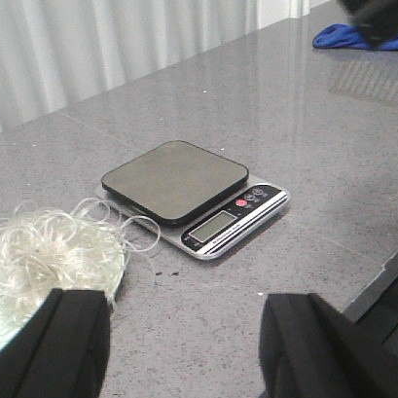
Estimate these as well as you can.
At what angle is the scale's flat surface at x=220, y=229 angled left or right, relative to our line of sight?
4° right

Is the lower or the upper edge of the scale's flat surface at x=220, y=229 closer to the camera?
the lower edge

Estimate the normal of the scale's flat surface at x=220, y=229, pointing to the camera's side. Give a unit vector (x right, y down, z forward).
(0.01, -0.78, -0.63)

